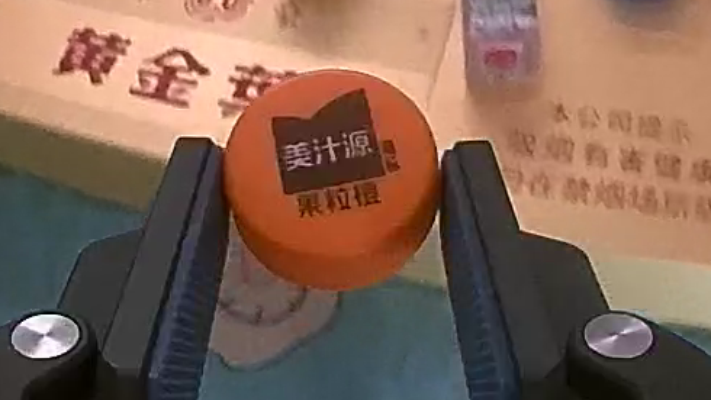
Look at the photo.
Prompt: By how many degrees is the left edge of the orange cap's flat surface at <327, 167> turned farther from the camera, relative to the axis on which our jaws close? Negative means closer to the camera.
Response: 4

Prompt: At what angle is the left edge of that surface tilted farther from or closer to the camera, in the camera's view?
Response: farther from the camera by 5 degrees

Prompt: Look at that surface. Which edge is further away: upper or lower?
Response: the upper edge

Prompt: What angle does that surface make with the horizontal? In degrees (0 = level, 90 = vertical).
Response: 9 degrees

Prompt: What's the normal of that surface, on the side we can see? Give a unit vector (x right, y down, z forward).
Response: [-0.06, -0.38, -0.92]

